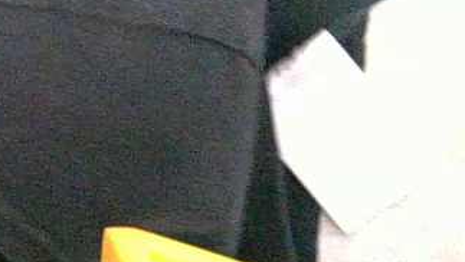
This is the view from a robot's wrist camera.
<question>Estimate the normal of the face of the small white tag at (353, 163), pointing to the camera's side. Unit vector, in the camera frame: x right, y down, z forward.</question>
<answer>[0.17, -0.09, -0.98]</answer>
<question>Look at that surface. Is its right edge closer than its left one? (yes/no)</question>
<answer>no</answer>
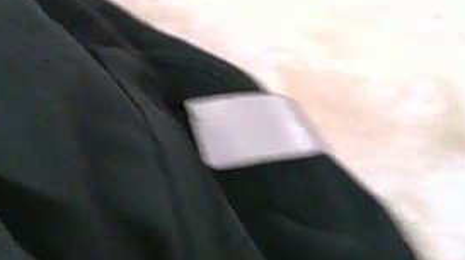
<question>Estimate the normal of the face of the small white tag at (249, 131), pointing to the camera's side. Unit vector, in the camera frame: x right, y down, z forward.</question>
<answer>[0.22, -0.66, -0.72]</answer>
